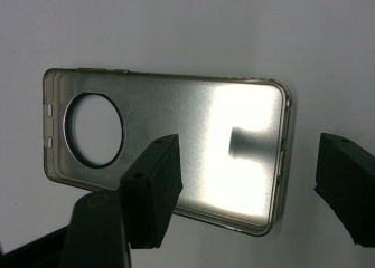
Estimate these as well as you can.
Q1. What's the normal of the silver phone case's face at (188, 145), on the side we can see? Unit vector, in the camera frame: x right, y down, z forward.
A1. (-0.52, 0.09, -0.85)

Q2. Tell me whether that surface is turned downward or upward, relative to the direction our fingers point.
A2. up

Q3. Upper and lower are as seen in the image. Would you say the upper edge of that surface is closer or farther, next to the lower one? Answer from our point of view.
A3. closer

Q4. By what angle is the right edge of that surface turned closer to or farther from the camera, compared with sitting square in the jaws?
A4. 22 degrees closer

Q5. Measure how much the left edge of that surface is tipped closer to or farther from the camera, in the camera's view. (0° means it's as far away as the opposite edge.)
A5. 32 degrees farther

